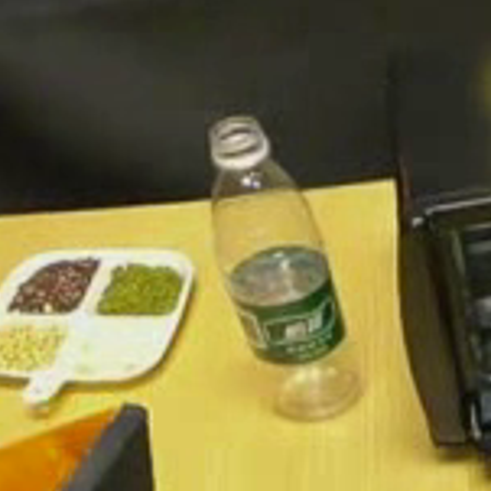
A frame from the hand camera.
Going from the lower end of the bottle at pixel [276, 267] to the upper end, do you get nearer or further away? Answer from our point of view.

nearer

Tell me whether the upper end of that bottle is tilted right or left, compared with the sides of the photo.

left

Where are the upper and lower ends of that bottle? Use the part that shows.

[232, 115] and [324, 417]

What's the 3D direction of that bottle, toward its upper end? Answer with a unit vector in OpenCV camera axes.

(-0.23, -0.88, -0.42)

